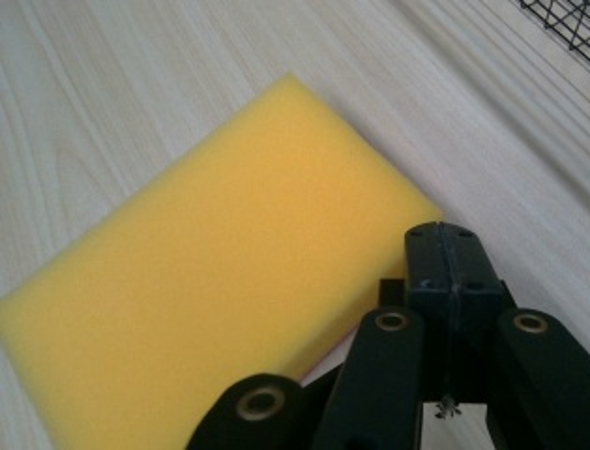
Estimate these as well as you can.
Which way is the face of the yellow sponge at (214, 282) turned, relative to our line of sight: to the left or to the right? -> left
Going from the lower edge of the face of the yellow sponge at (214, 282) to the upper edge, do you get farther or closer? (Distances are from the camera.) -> farther
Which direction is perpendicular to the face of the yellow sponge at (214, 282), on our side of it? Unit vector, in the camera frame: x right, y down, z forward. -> x=-0.33, y=-0.31, z=-0.89
